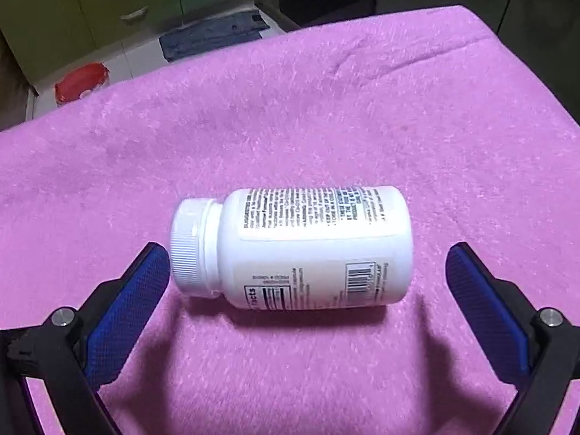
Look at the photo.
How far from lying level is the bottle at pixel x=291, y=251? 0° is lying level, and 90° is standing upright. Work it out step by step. Ends: left x=169, y=247; right x=413, y=246
Axis, right to left (right, down, forward): (-0.99, 0.01, 0.11)
Up: (-0.02, -0.41, -0.91)
Result: 5 degrees.
